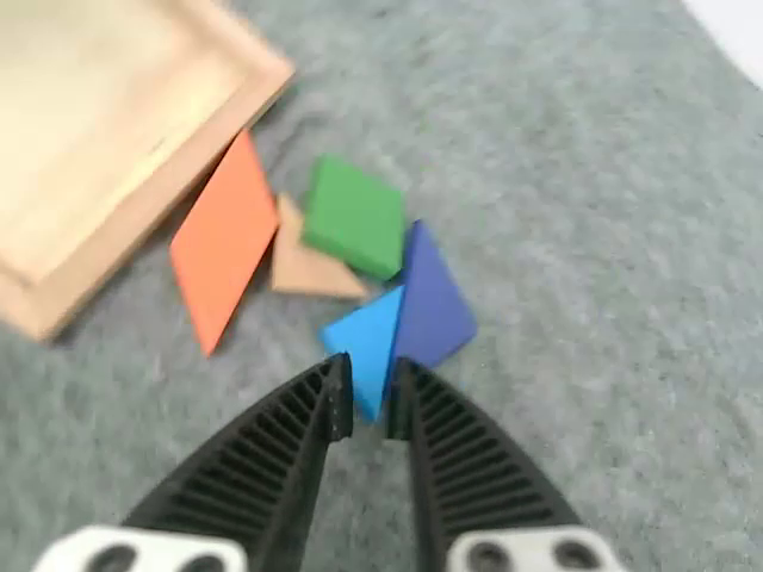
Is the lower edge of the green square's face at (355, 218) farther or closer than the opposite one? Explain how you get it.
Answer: Normal (right, down, forward): (0.49, -0.37, -0.79)
Result: Closer.
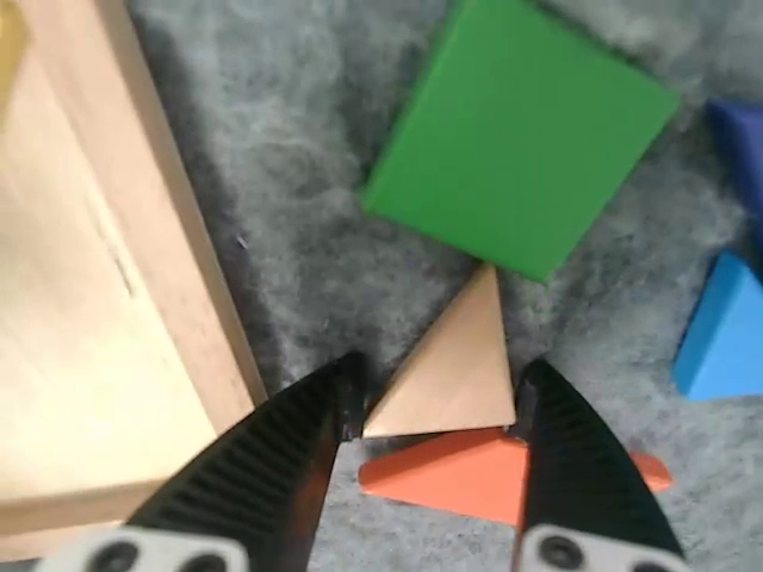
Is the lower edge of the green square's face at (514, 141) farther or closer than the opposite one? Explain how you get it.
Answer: Normal (right, down, forward): (0.02, 0.54, -0.84)
Result: Farther.
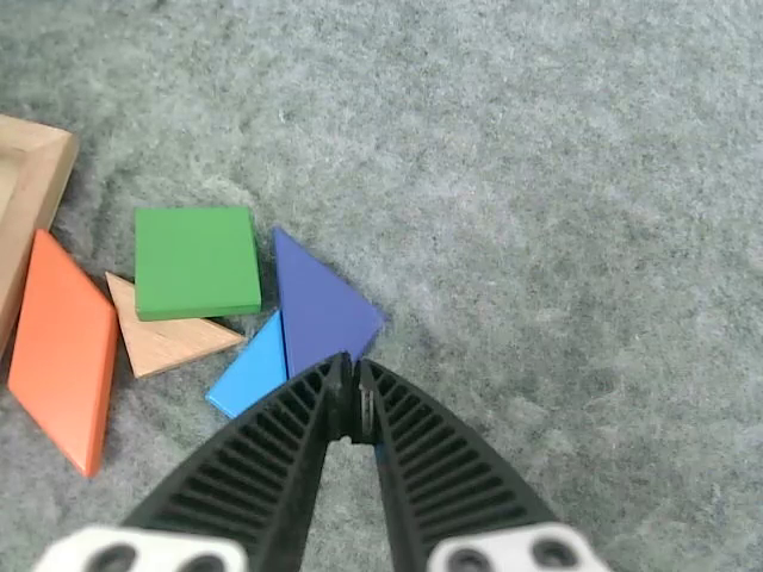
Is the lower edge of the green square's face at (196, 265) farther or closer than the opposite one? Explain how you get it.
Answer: Normal (right, down, forward): (0.21, -0.36, -0.91)
Result: Closer.
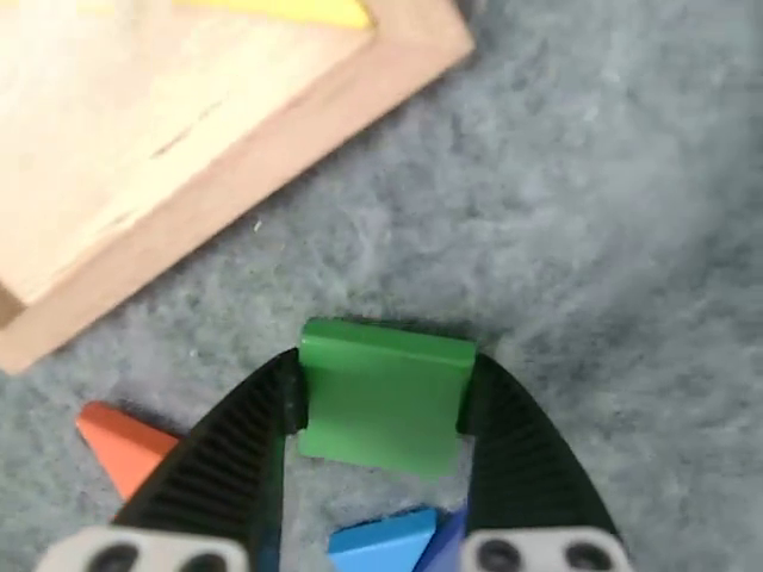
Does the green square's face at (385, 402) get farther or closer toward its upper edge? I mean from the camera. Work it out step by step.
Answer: Normal (right, down, forward): (-0.17, 0.48, -0.86)
Result: Closer.
